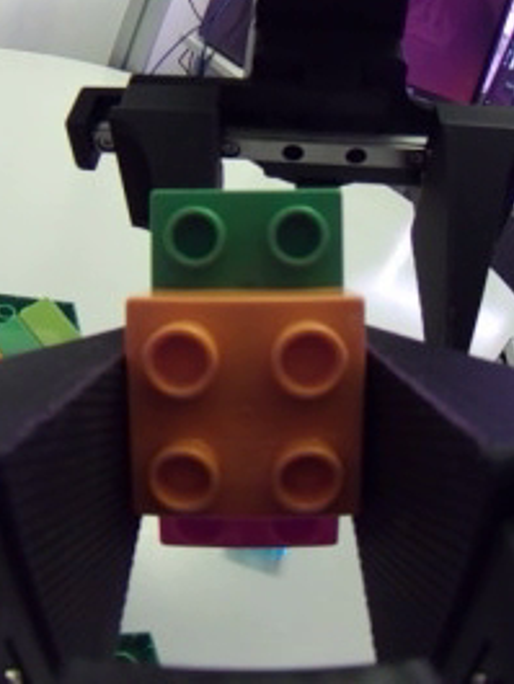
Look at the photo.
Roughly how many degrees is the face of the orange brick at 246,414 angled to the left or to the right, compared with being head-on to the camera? Left by 1 degree.
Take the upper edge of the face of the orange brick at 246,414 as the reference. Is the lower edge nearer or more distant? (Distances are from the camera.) More distant.
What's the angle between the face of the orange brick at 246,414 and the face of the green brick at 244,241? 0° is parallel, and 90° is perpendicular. 6 degrees.
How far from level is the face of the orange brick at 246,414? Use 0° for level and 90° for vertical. 66 degrees.
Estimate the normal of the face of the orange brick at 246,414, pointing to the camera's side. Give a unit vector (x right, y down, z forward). (0.00, 0.19, -0.98)
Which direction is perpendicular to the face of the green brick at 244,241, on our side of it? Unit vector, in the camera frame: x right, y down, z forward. (-0.03, 0.29, -0.96)
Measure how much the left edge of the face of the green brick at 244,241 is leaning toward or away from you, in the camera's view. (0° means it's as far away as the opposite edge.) Away by 3 degrees.
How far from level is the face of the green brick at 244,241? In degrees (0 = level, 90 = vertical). 72 degrees.
